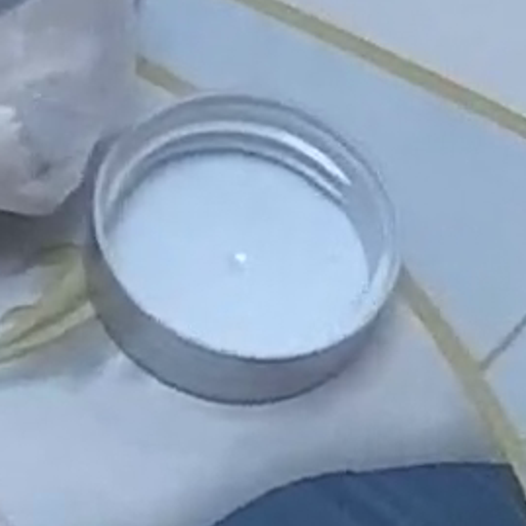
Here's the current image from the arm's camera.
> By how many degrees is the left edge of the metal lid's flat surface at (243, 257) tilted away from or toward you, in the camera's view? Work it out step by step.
Normal (right, down, forward): (0.21, -0.57, -0.80)
Result: Toward by 14°.
